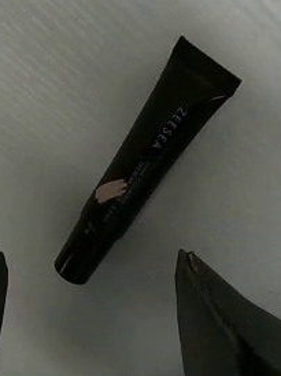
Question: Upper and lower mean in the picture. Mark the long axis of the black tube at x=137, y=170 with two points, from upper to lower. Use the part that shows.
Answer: x=213, y=57 and x=64, y=278

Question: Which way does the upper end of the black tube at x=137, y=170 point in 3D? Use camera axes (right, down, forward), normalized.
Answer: x=0.53, y=-0.78, z=-0.33

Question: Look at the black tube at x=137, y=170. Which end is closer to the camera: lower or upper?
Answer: the upper end

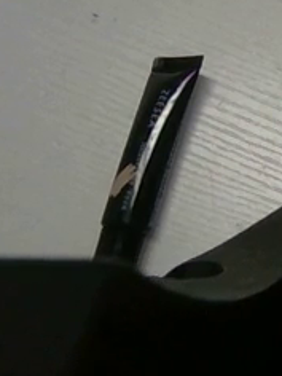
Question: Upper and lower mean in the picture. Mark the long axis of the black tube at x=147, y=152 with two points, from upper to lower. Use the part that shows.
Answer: x=179, y=49 and x=114, y=260

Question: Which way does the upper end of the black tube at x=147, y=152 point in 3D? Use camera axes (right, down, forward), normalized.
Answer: x=0.24, y=-0.96, z=0.16

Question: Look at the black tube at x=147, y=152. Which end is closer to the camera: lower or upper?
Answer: the lower end

